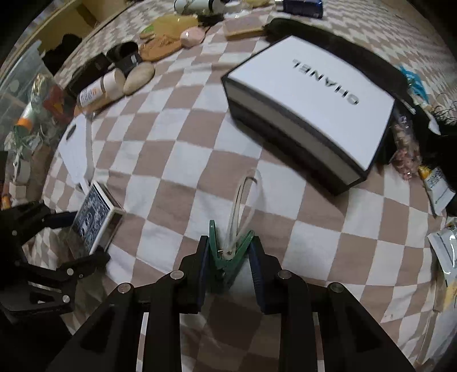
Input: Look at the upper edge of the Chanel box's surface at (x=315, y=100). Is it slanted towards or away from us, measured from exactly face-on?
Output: away
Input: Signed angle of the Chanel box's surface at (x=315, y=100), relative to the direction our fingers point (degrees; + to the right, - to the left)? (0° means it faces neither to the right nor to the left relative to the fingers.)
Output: -11
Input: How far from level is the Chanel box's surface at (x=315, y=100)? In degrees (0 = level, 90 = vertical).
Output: 2 degrees
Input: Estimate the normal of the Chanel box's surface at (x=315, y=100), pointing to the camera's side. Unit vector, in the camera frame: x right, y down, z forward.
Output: x=-0.18, y=-0.22, z=-0.96
